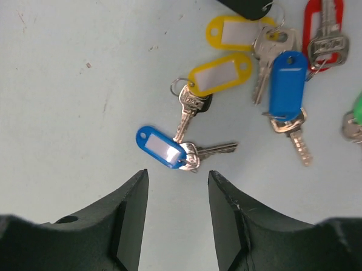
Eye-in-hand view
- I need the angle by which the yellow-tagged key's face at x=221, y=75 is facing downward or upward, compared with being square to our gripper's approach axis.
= Up by 35 deg.
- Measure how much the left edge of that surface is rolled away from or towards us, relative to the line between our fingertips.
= Away by 10 deg.
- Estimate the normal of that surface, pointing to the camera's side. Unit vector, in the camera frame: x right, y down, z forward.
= [-0.17, 0.22, -0.96]
